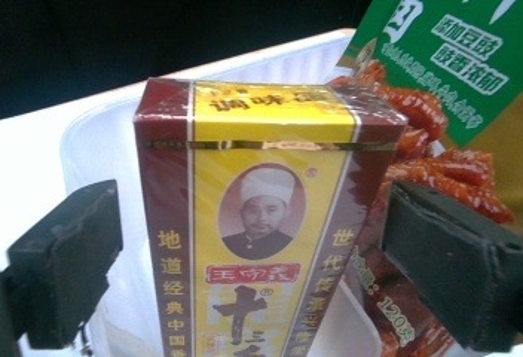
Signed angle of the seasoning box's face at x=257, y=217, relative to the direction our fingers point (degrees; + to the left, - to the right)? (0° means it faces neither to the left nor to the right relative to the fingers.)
-3
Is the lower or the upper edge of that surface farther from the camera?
lower
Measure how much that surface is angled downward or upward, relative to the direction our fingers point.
down by 18 degrees
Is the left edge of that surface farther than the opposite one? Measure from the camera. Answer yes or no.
no
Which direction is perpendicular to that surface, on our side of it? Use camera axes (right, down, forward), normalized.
(0.14, 0.59, -0.80)
